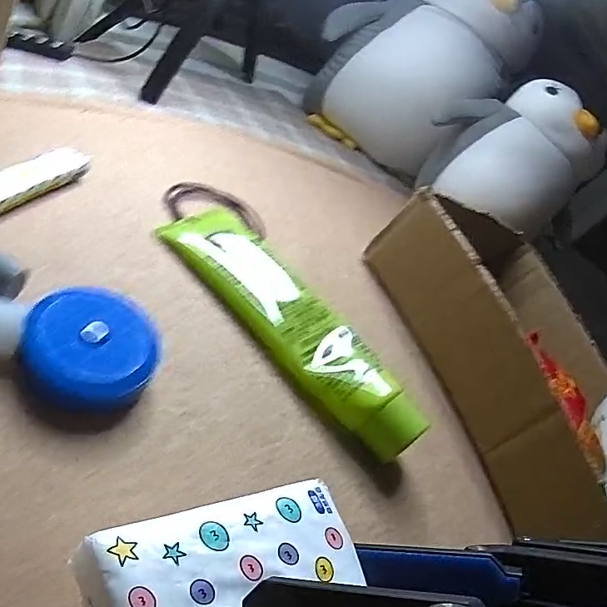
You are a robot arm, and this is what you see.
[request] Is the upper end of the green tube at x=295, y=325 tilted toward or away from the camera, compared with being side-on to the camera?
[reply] Away
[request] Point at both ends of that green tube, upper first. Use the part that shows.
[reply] x=176, y=211 and x=404, y=450
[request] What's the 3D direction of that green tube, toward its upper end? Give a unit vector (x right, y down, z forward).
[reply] (-0.66, -0.69, 0.30)
